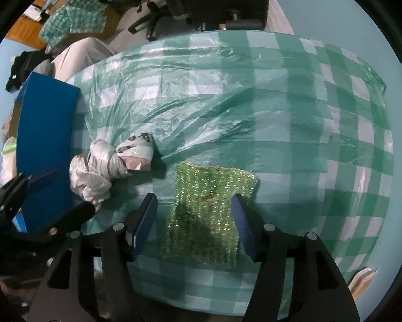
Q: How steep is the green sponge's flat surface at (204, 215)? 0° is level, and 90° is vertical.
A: 2 degrees
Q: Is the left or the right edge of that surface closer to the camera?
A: The right edge
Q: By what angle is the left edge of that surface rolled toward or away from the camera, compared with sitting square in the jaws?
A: Away from the camera by 14 degrees
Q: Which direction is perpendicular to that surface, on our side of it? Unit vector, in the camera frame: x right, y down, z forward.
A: (-0.19, 0.01, -0.98)
